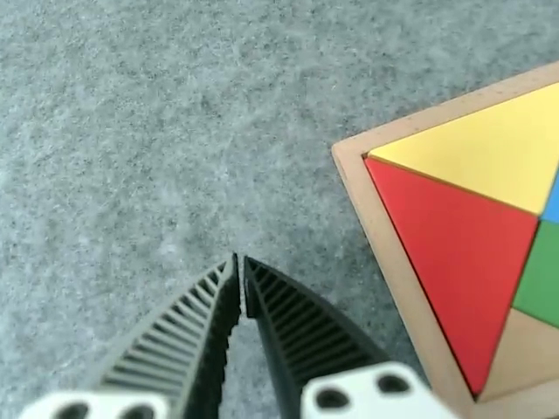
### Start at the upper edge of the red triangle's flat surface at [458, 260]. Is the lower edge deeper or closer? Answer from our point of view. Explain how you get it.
Normal (right, down, forward): [-0.17, -0.33, -0.93]
Result: Closer

